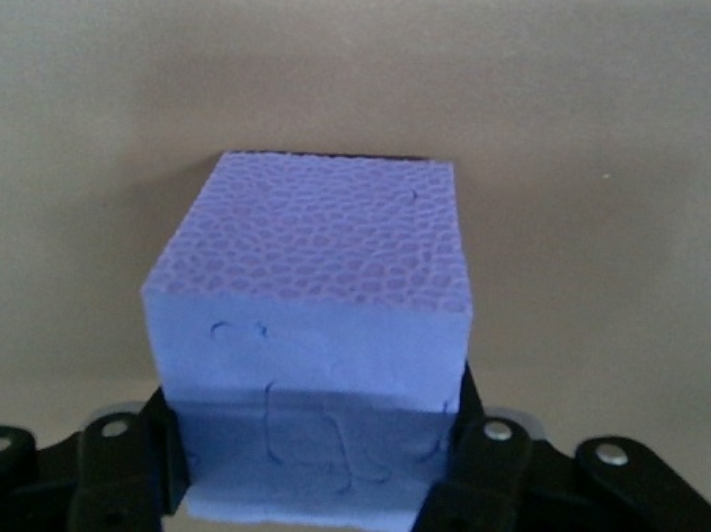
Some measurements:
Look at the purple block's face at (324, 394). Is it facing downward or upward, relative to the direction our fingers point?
down

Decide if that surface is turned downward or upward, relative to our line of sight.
down

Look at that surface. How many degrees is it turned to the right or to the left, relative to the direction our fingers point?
2 deg left

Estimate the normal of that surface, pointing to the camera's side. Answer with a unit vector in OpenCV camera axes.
x=-0.04, y=0.57, z=-0.82

